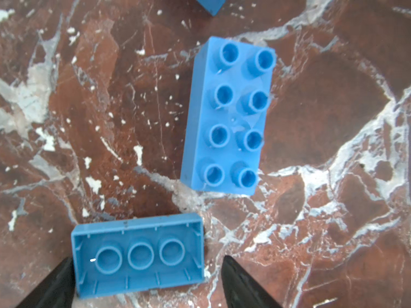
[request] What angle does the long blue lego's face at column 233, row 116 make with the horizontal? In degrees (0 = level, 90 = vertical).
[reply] 1°
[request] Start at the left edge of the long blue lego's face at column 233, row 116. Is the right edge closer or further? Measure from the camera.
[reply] further
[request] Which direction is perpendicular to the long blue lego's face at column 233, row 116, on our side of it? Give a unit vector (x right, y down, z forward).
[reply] x=0.38, y=0.04, z=-0.92
